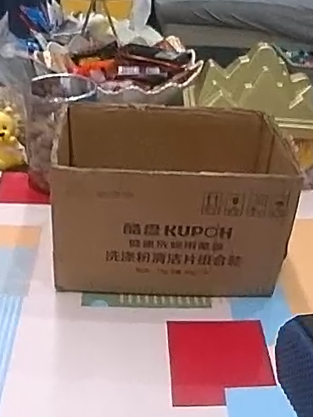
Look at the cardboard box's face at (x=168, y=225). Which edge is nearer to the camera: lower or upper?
The upper edge.
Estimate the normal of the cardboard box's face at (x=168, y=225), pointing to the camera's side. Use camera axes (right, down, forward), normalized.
[0.03, 0.58, -0.82]
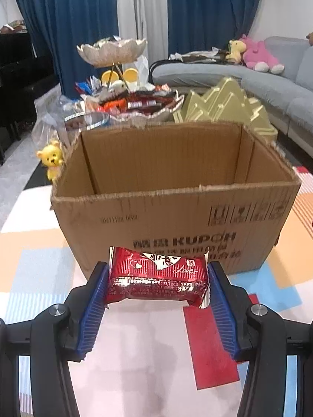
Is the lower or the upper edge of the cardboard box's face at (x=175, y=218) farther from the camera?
The lower edge.
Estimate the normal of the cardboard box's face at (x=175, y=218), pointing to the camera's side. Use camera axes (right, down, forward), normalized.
[0.07, 0.68, -0.73]
